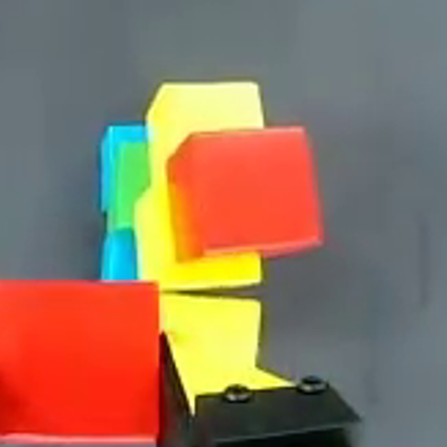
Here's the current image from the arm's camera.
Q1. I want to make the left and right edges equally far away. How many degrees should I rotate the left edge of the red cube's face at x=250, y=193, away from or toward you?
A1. Turn it 18° away from me.

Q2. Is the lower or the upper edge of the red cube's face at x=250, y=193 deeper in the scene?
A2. Upper.

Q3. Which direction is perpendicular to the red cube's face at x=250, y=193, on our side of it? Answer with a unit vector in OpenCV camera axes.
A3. (0.26, -0.14, -0.95)

